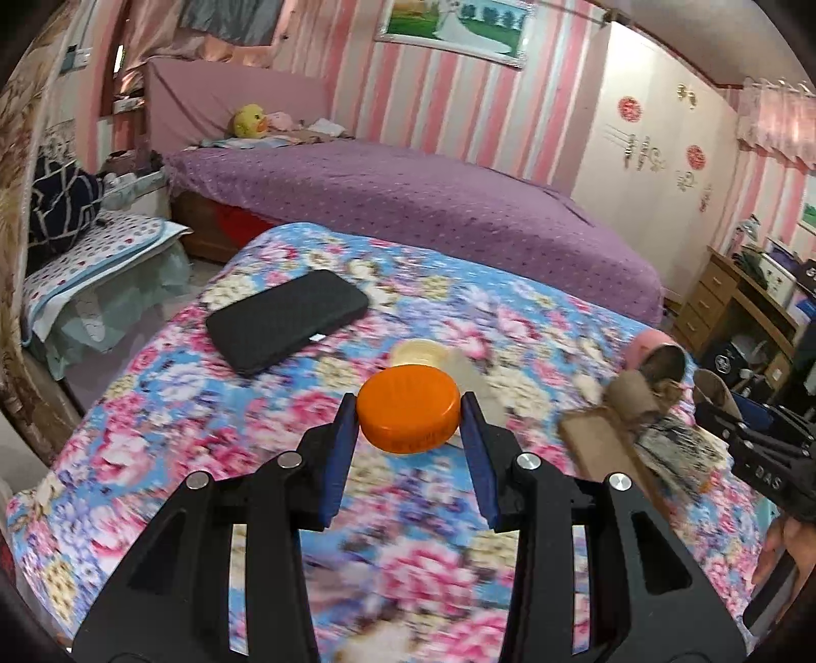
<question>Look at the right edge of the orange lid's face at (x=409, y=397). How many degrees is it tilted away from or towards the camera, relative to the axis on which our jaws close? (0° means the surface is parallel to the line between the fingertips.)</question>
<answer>1 degree towards</answer>
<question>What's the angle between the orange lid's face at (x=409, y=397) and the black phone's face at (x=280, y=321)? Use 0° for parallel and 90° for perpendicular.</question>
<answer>16 degrees</answer>
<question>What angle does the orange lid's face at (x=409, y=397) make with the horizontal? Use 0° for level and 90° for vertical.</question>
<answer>13 degrees</answer>
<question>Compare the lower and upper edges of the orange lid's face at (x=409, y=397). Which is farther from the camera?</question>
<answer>upper</answer>
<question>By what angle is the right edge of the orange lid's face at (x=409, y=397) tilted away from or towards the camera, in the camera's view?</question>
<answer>0 degrees</answer>
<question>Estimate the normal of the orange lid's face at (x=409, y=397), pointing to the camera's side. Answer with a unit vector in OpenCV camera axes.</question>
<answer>[0.00, -0.82, -0.57]</answer>
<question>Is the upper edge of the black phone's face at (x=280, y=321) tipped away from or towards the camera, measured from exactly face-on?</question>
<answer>away</answer>
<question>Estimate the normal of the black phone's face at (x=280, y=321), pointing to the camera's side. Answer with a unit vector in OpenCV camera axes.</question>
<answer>[0.25, -0.73, -0.63]</answer>
